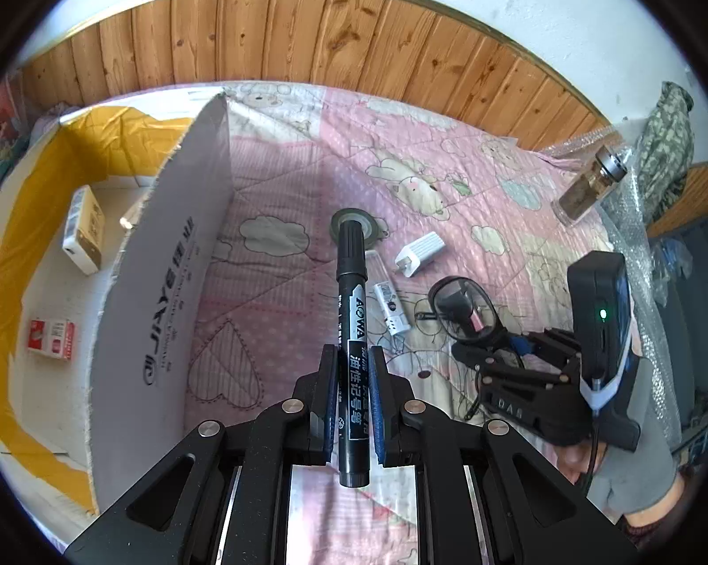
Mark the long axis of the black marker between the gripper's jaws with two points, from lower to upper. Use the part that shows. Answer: 354,487 and 350,220
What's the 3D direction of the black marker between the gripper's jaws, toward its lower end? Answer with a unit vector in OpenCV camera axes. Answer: x=0.02, y=0.91, z=-0.42
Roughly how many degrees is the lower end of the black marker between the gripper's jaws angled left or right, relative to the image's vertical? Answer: right by 1°
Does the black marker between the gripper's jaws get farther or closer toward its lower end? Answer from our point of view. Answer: closer
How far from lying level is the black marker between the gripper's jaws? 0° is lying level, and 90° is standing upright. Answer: 1°
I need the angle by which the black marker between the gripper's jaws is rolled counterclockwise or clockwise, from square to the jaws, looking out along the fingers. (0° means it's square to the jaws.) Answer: counterclockwise by 1°
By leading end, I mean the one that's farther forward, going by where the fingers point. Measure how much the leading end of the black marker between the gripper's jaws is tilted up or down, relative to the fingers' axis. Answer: up by 50°
